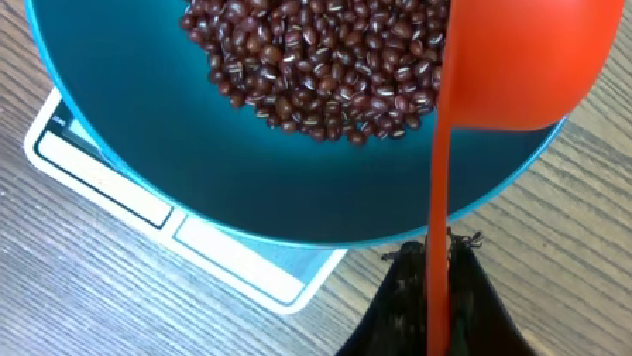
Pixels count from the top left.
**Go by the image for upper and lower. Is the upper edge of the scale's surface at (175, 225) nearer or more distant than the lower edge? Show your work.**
Normal (right, down, forward): (-0.24, 0.36, -0.90)
Result: Nearer

